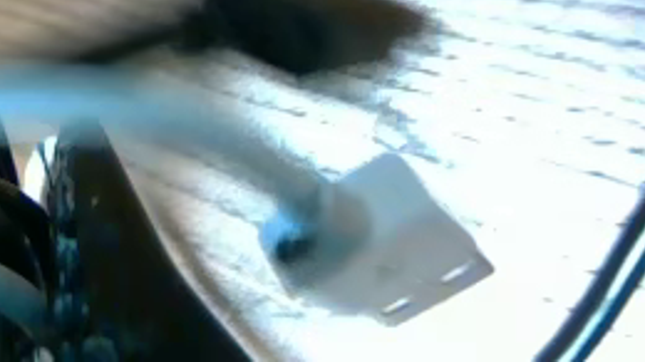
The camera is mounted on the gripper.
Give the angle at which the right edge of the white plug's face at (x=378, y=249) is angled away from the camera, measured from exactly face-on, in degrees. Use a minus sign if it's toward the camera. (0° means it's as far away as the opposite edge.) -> -24
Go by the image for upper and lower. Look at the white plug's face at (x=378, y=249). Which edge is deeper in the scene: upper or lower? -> Lower
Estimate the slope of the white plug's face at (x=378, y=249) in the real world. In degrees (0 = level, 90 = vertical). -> 0 degrees
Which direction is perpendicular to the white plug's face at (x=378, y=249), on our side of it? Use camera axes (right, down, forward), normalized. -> [-0.40, 0.39, -0.83]
